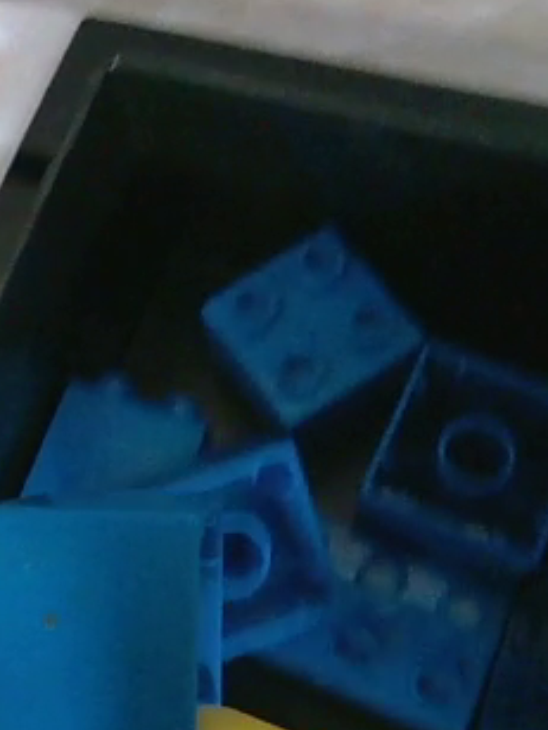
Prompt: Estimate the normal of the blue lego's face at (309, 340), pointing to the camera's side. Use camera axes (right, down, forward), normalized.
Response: (-0.03, -0.34, -0.94)

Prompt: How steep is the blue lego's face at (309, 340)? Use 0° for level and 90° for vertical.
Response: 1 degree

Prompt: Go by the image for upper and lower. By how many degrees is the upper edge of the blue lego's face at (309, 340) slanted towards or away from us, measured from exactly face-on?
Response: away from us by 21 degrees

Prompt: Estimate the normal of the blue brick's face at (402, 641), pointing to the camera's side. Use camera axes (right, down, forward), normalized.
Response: (-0.05, -0.33, -0.94)

